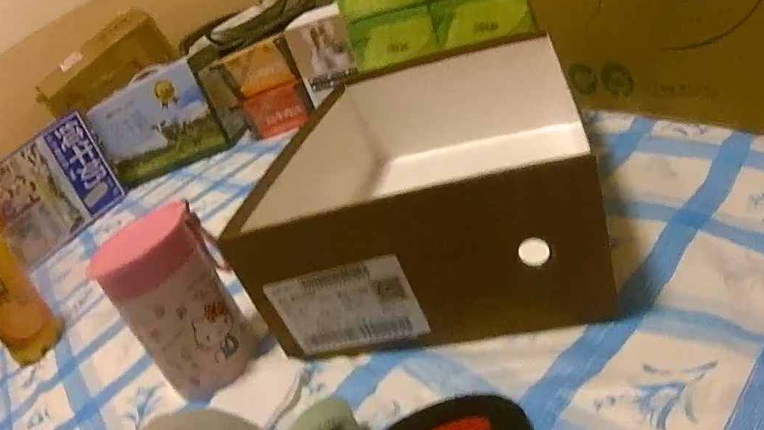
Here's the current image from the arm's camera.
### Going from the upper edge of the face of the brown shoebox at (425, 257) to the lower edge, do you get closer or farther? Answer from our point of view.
Farther.

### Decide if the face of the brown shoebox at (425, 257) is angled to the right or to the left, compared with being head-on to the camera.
To the left.

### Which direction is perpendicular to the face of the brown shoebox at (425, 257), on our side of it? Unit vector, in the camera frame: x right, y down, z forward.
(-0.18, 0.51, -0.84)

